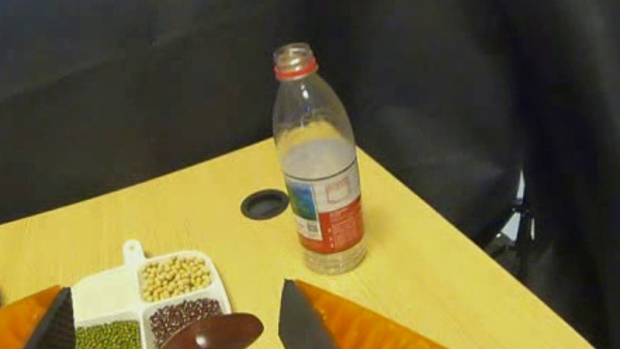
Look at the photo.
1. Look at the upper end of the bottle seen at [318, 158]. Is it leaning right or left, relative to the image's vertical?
left
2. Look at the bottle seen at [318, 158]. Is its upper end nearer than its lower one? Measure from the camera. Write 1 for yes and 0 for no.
1
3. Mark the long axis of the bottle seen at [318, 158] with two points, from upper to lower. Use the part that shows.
[289, 44] and [339, 273]
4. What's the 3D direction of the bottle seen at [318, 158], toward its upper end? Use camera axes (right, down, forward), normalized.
(-0.18, -0.88, -0.45)
